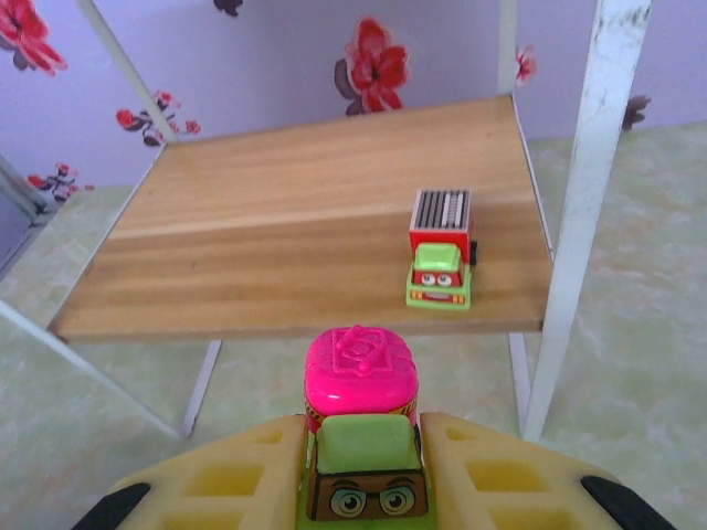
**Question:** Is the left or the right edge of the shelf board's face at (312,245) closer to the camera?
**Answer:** right

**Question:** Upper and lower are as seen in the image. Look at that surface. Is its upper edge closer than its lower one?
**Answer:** no

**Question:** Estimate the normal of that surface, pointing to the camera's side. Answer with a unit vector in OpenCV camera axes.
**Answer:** [-0.22, -0.64, -0.73]

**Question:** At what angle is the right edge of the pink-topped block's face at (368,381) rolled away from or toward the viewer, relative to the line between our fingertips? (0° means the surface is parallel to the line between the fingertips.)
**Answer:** away by 1°

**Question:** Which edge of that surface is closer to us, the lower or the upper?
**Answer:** lower

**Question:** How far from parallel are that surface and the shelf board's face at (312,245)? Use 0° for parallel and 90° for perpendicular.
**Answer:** 19°

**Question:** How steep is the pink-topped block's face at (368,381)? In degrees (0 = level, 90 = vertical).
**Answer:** 19°

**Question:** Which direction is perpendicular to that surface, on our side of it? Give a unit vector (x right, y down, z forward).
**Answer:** [-0.01, -0.83, -0.56]

